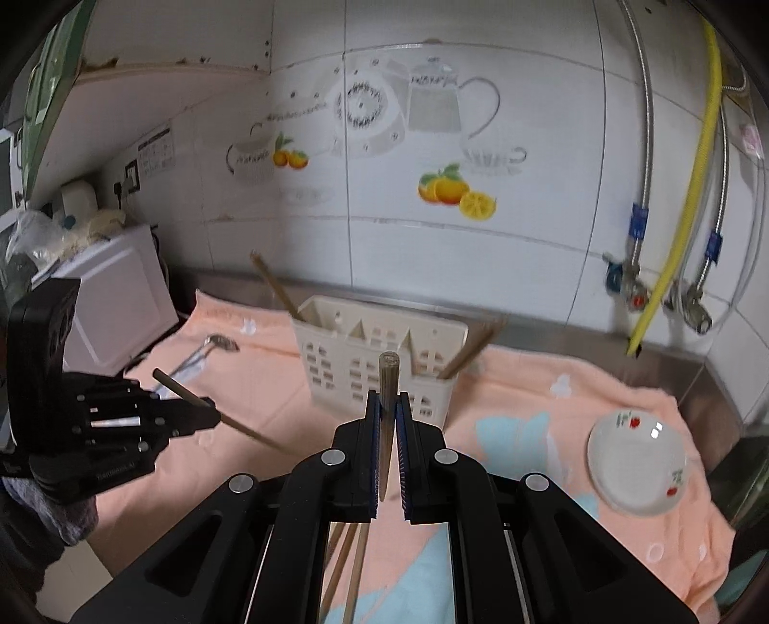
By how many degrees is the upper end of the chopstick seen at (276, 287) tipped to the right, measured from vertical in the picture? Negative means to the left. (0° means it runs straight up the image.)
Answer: -36
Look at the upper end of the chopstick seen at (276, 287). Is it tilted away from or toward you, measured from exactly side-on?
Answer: Toward me.
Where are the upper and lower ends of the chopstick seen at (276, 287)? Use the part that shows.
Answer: (251, 252) and (302, 322)
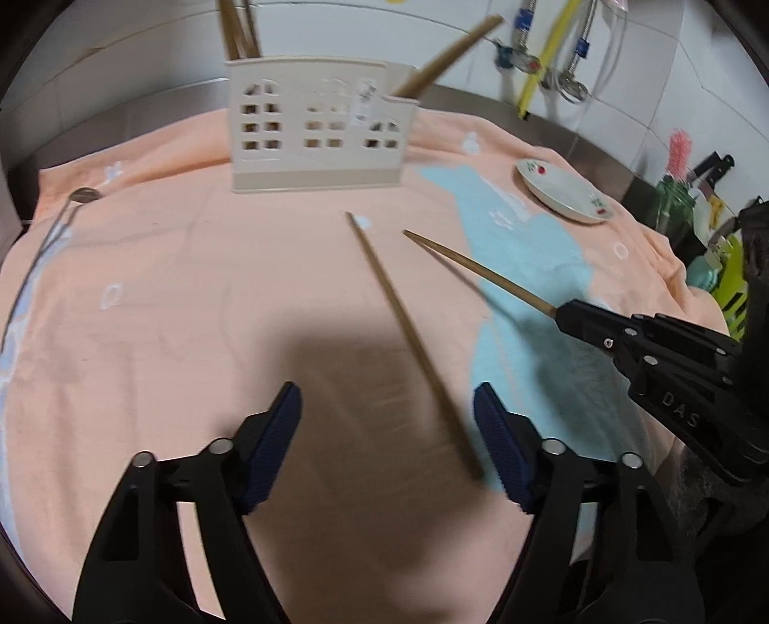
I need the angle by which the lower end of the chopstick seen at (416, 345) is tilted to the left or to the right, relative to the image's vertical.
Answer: 27 degrees to the right.
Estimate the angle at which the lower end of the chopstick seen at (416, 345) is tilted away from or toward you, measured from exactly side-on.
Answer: 32 degrees toward me.
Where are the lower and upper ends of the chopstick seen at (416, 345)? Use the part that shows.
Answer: (481, 478) and (348, 211)
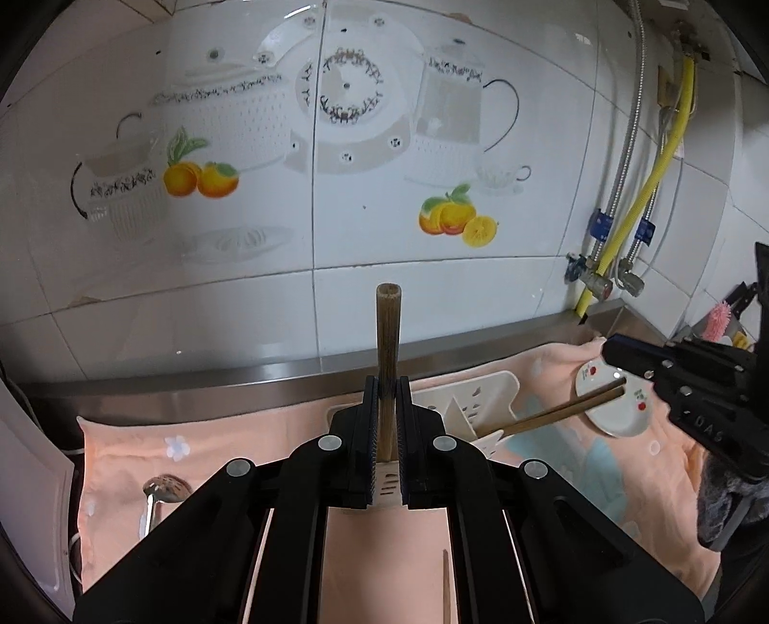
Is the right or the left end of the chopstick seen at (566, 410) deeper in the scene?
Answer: The left end.
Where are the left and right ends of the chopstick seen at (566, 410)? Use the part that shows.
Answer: (502, 433) and (627, 383)
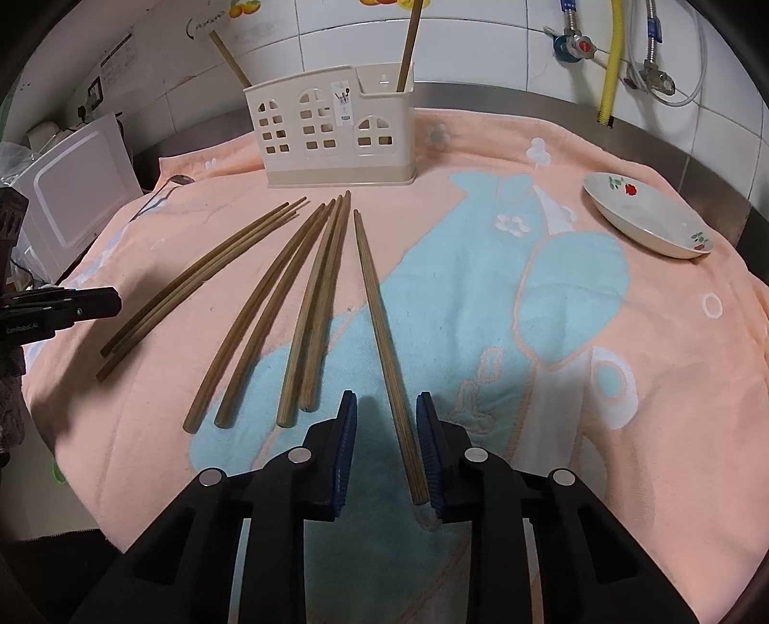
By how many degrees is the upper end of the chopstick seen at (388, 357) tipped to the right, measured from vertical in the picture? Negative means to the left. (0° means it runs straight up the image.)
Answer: -12
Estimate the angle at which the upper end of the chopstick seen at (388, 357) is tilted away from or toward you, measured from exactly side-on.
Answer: 47 degrees away from me.
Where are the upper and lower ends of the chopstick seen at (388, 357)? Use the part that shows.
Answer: (355, 210) and (420, 504)
